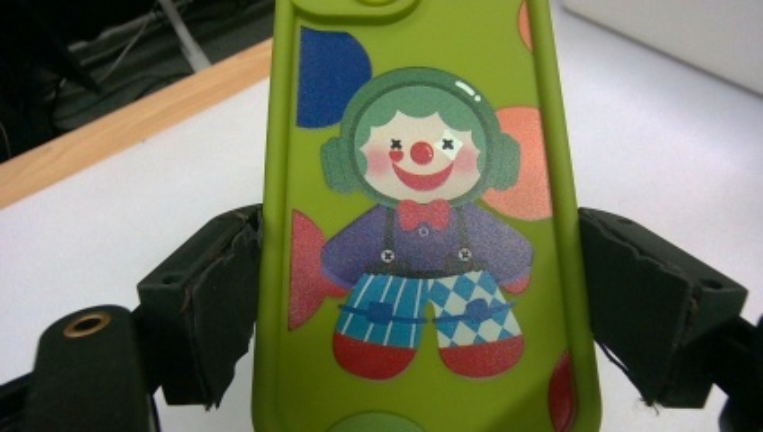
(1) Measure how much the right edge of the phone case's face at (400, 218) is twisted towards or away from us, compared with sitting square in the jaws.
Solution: 1° away from us
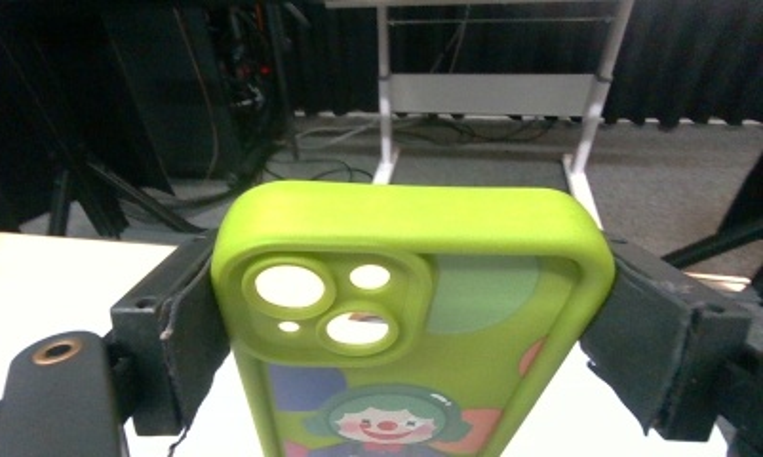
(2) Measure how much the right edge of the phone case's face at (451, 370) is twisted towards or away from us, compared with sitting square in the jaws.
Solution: 1° away from us
